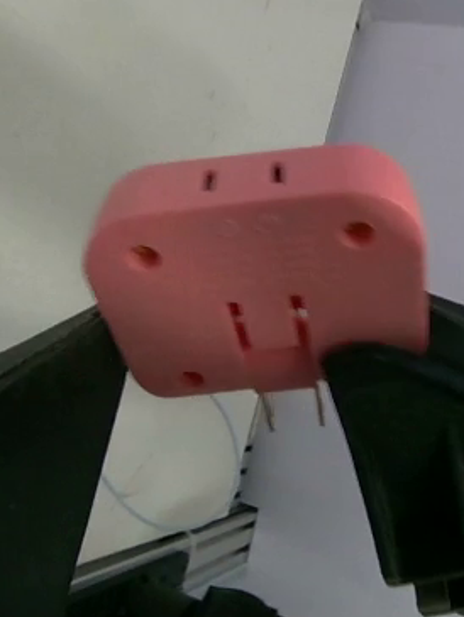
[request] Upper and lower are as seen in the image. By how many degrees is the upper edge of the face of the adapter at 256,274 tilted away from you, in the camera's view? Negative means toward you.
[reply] -43
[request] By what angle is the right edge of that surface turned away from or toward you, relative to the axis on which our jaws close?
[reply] 6 degrees away from me
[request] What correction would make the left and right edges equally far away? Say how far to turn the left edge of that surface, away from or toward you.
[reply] Turn it 1 degree toward me
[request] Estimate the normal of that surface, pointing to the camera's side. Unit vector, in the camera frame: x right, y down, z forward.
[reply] [-0.03, 0.72, -0.69]
